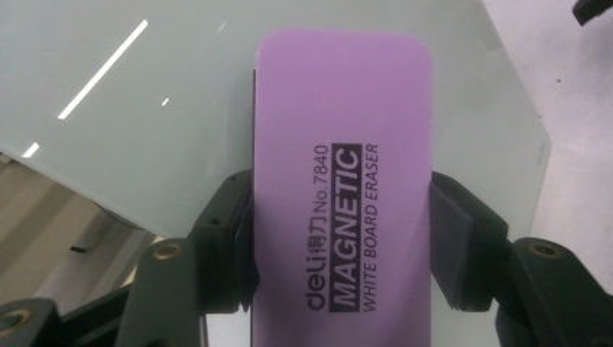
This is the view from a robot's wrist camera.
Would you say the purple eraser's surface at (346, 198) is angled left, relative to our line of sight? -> No
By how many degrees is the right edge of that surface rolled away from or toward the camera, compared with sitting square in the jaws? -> 5 degrees away from the camera
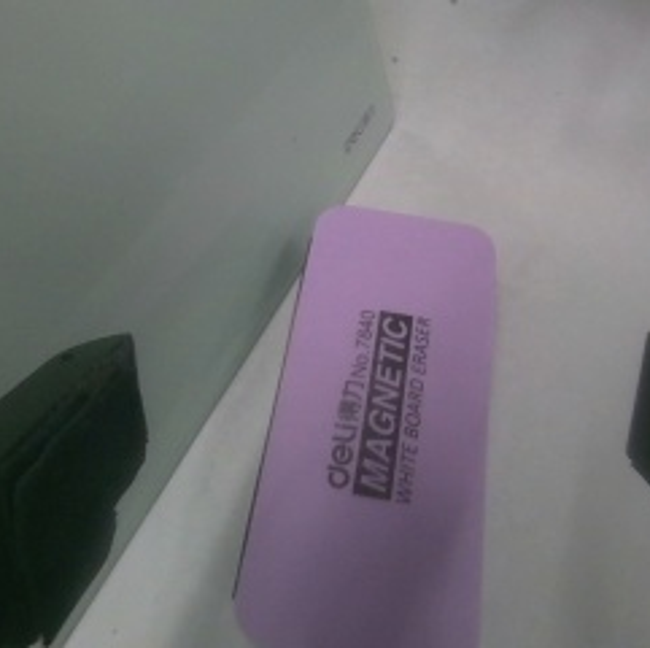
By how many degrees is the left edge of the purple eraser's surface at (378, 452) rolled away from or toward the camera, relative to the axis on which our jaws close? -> 3 degrees toward the camera
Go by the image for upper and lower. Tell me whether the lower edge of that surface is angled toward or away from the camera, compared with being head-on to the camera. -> Toward the camera
